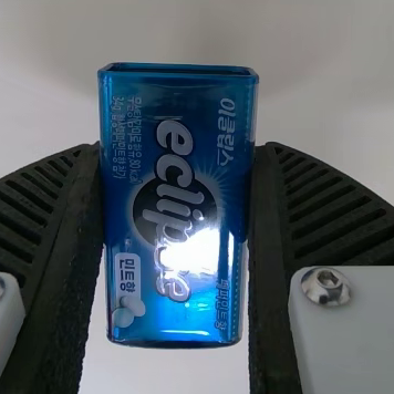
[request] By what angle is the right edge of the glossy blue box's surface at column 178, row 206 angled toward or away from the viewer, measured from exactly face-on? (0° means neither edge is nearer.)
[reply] toward by 4 degrees
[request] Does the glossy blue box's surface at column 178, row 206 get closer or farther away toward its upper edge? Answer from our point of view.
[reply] closer
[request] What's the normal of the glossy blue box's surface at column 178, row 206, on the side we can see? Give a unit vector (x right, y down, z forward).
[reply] [-0.02, 0.33, -0.94]
